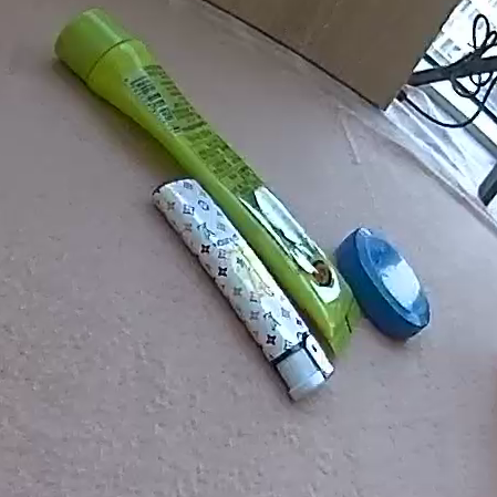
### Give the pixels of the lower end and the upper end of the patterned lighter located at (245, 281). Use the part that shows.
(315, 387) and (167, 180)

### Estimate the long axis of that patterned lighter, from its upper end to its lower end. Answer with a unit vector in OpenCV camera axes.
(0.59, 0.78, -0.21)

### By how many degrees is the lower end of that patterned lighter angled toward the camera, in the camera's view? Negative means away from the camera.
10

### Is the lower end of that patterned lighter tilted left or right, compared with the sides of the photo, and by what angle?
36 deg right.

